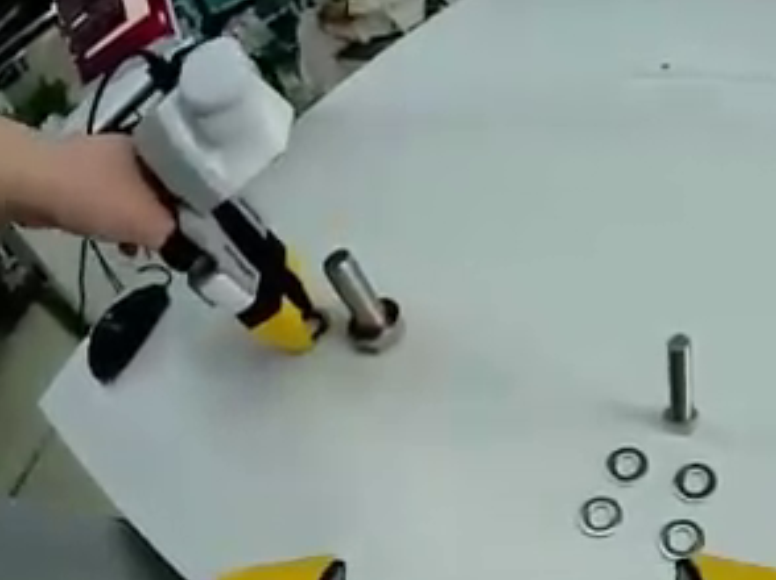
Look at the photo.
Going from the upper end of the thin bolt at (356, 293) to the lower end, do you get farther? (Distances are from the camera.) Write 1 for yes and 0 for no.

1

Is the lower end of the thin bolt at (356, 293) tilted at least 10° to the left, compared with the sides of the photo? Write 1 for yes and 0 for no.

0

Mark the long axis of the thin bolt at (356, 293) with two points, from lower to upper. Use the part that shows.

(381, 331) and (332, 255)

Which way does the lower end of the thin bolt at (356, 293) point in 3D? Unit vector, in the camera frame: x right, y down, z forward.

x=0.43, y=0.72, z=0.55

